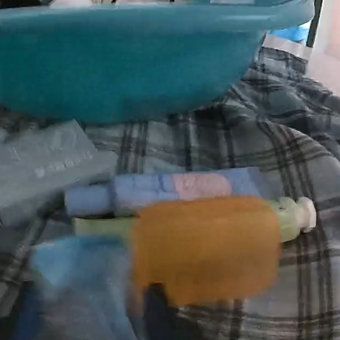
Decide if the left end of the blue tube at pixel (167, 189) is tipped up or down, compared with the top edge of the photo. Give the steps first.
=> Ends: left (64, 203); right (270, 174)
Result: down
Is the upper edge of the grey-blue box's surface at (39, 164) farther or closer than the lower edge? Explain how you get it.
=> Normal (right, down, forward): (0.18, -0.68, -0.71)
Result: farther
